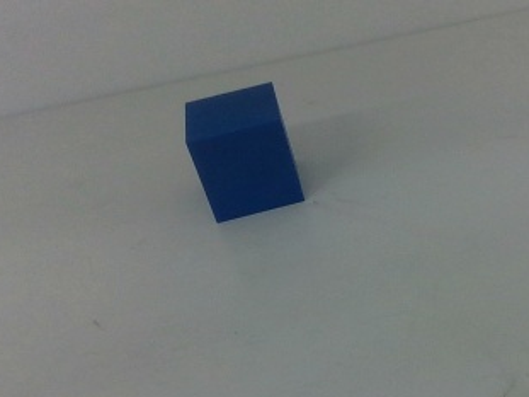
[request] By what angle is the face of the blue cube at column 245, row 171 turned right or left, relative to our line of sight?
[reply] 4° right
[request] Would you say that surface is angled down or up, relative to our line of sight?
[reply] down
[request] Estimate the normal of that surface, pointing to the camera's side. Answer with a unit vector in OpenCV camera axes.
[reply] x=0.09, y=0.49, z=-0.87
